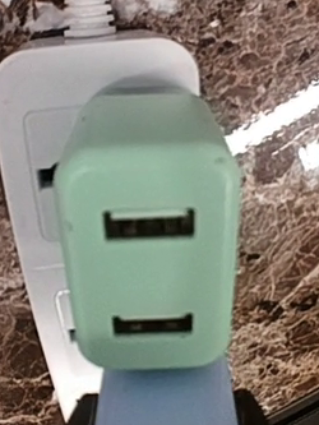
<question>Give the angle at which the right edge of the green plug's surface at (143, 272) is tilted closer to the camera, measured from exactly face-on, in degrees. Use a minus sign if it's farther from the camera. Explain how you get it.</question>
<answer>Normal (right, down, forward): [0.04, 0.44, -0.90]
Result: 0</answer>
